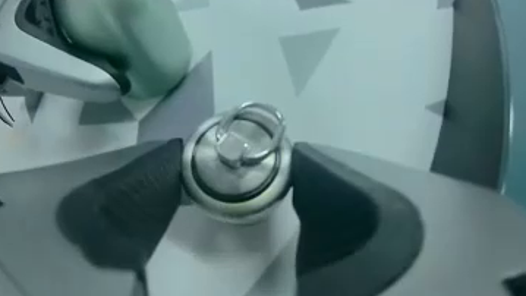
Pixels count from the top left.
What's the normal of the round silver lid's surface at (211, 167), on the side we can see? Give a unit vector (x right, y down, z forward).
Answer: [-0.03, -0.11, -0.99]
